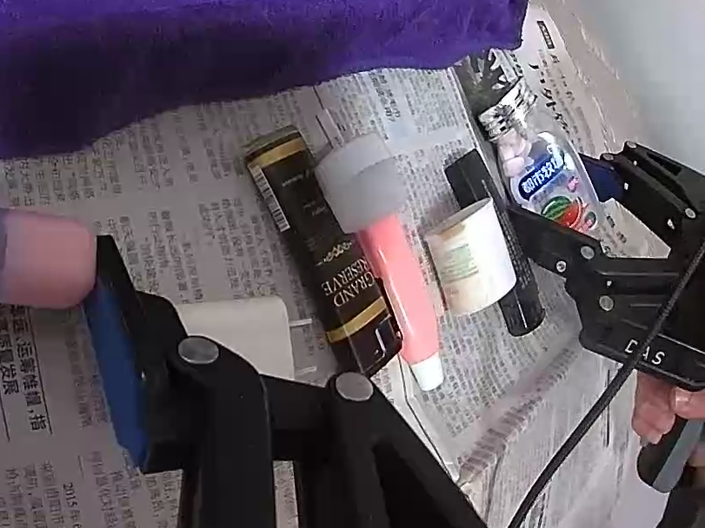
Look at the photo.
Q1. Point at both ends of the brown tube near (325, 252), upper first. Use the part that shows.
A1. (260, 138) and (380, 368)

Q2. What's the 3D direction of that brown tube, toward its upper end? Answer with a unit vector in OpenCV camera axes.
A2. [-0.49, -0.86, -0.15]

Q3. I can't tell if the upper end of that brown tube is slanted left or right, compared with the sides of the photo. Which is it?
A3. Left

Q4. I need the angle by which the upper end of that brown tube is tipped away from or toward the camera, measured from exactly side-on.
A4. Toward the camera by 6 degrees

